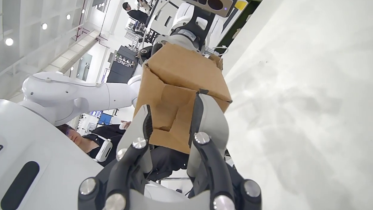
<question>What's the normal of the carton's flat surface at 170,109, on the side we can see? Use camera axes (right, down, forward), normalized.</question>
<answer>(0.02, 0.47, -0.88)</answer>
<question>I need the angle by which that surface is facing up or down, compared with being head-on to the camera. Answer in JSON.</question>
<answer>{"direction": "down", "degrees": 30}</answer>
